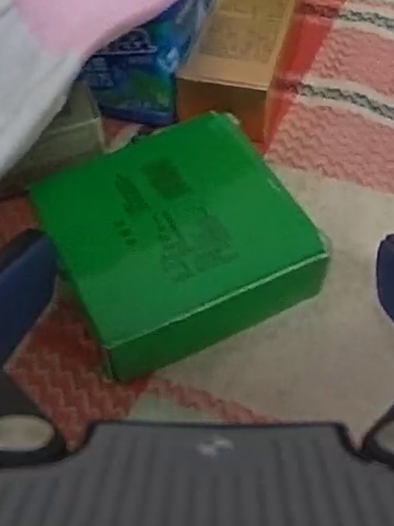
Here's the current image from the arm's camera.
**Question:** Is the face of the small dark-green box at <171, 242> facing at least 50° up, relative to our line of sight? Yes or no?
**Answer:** no

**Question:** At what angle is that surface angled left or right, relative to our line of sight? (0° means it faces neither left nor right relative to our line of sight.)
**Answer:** 5° left

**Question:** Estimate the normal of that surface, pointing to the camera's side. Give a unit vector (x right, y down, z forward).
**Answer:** [-0.05, -0.57, -0.82]

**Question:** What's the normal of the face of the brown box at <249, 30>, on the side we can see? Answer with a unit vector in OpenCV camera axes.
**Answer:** [-0.05, -0.58, -0.81]

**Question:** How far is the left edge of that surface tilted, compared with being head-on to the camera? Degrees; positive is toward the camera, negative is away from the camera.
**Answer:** 0

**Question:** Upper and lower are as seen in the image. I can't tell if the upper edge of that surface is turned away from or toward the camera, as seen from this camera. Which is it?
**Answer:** away

